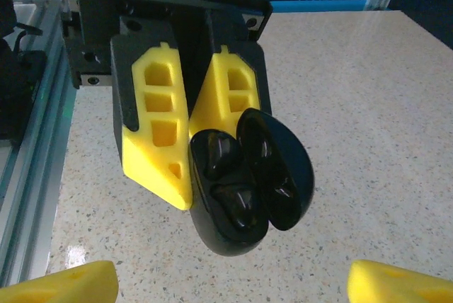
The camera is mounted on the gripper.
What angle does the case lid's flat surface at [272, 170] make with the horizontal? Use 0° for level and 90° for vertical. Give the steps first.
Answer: Normal (right, down, forward): x=-0.86, y=0.05, z=-0.50
Up: x=0.07, y=-0.67, z=-0.74
Result: 74 deg
